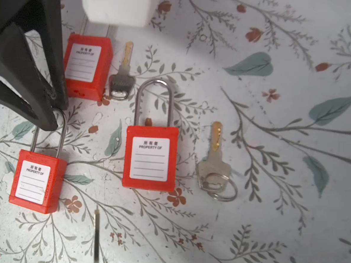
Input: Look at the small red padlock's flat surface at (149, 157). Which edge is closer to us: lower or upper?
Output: The lower edge.
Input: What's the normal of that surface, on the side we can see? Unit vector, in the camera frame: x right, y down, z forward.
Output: x=0.13, y=-0.29, z=-0.95
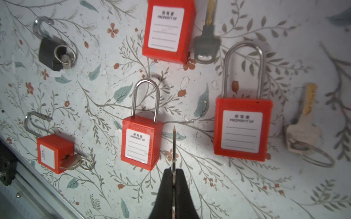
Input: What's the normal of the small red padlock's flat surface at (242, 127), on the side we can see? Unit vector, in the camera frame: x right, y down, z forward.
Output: x=-0.28, y=0.18, z=-0.94
